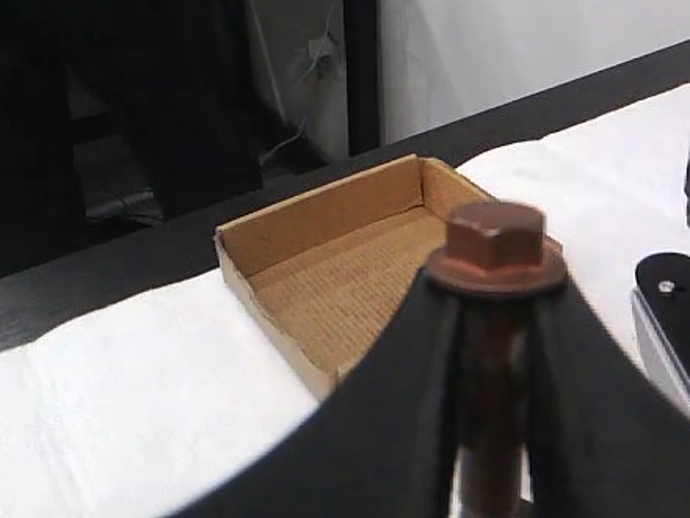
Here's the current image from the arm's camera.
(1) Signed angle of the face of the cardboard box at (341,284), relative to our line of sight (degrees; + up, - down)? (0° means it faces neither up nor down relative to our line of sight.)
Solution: 51
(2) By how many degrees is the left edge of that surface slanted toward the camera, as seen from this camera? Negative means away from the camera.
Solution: -7
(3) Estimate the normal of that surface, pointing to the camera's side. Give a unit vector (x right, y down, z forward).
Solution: x=-0.07, y=-0.80, z=-0.60
